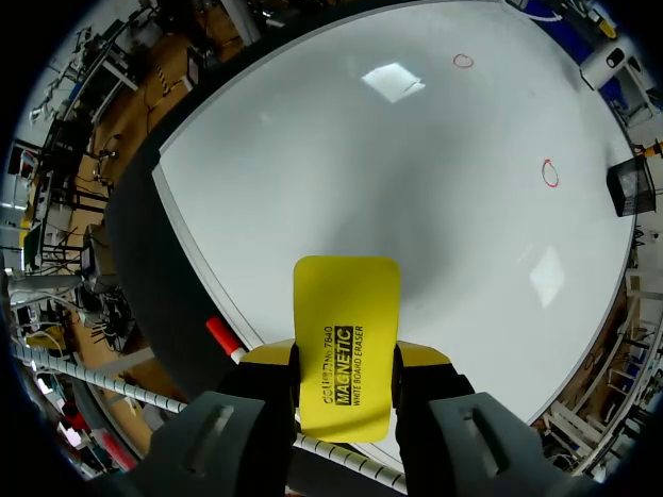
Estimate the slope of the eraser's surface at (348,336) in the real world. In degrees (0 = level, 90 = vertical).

7 degrees.

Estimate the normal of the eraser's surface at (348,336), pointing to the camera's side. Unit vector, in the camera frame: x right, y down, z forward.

(-0.04, -0.14, -0.99)

